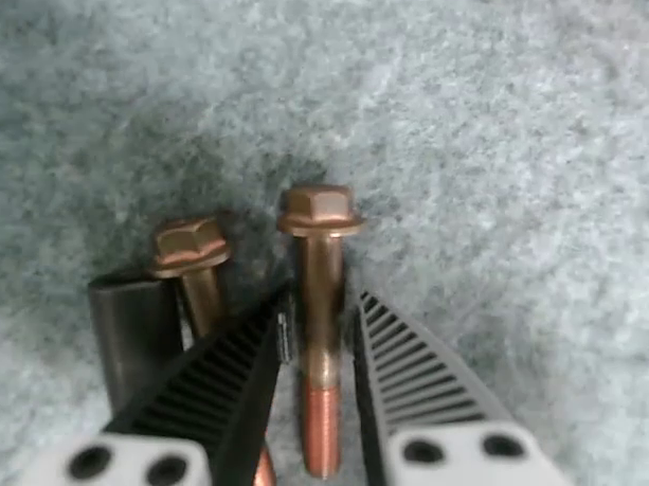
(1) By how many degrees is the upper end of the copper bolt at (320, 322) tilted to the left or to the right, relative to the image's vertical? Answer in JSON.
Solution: {"direction": "none", "degrees": 0}
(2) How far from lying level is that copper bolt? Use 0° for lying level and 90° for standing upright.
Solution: 8°
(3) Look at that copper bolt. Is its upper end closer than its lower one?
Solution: Yep
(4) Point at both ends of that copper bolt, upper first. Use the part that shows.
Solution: (319, 184) and (321, 478)
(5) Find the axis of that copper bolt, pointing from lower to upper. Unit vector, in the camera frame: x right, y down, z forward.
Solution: [0.00, -0.96, -0.29]
